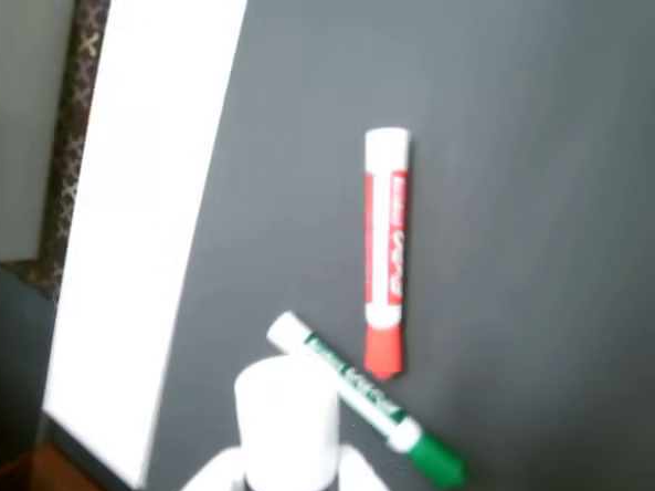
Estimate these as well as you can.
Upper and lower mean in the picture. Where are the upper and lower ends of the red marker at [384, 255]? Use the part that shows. [385, 128] and [383, 379]
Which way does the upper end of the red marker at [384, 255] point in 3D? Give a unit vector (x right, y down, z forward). [-0.02, -0.99, -0.12]
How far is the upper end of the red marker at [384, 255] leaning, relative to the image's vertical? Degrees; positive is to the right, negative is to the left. 0
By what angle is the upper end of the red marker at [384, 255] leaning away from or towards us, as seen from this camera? Towards by 9 deg.
